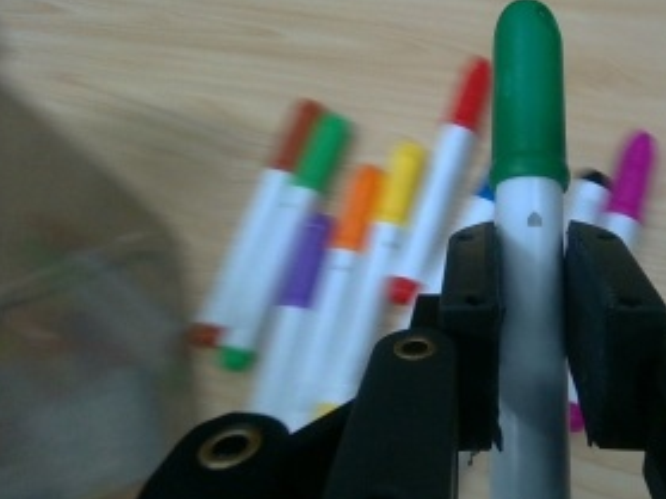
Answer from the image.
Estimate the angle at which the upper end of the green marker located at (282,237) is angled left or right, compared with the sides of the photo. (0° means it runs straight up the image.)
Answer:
Right by 24 degrees.
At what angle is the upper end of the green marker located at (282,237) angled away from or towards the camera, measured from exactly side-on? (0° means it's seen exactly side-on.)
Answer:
Away from the camera by 17 degrees.
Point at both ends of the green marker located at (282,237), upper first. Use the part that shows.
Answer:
(337,115) and (225,367)
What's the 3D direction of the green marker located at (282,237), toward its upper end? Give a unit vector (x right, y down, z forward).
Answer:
(0.34, -0.89, 0.28)
